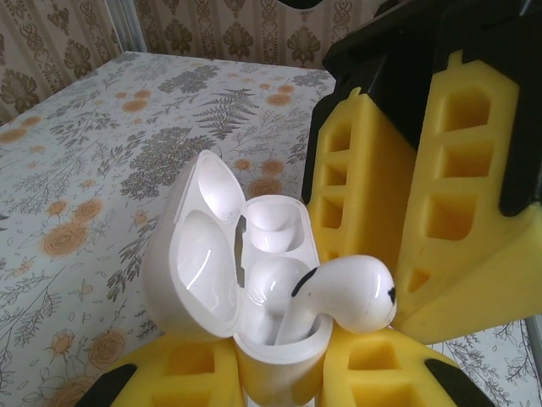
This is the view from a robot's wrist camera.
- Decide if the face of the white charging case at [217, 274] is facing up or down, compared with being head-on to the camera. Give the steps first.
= Normal (right, down, forward): [0.81, -0.42, -0.40]
Result: Up
